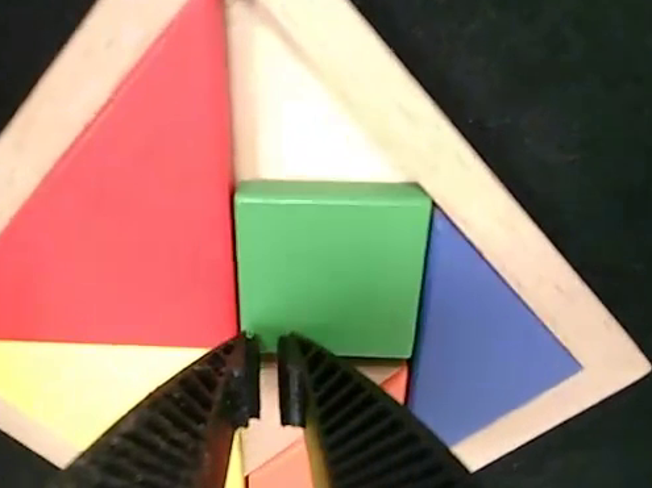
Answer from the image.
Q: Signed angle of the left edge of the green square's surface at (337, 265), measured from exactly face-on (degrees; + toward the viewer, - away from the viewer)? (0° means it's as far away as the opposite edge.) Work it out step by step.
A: Normal (right, down, forward): x=0.01, y=0.43, z=-0.90
Result: 2
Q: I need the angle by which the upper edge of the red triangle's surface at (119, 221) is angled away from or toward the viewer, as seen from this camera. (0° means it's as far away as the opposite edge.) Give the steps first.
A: Normal (right, down, forward): x=0.02, y=0.46, z=-0.89
Result: 26 deg toward the viewer
